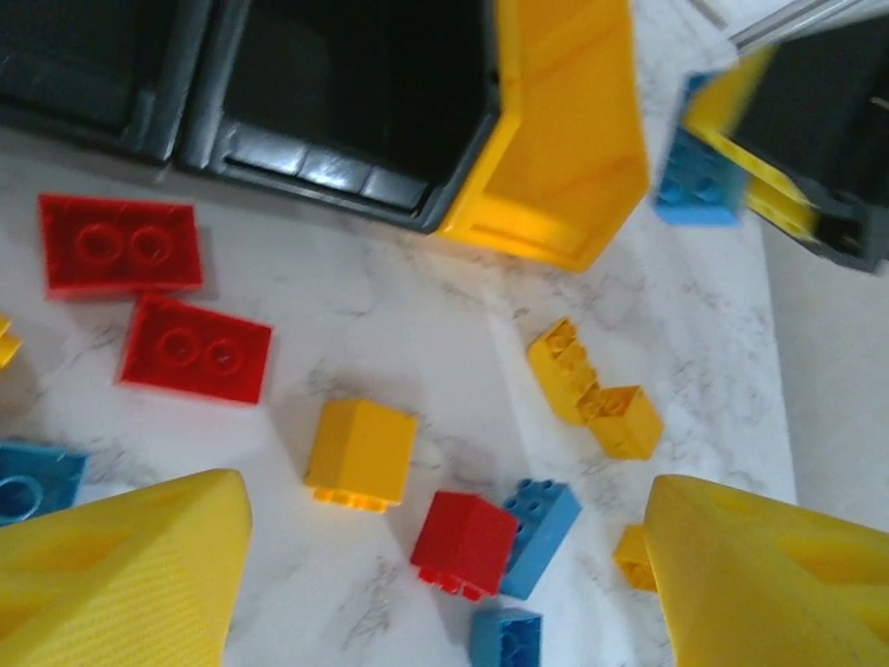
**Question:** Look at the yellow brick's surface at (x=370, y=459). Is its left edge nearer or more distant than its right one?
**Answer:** Nearer

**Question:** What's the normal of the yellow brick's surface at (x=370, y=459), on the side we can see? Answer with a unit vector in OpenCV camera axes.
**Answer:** (0.61, -0.16, -0.78)

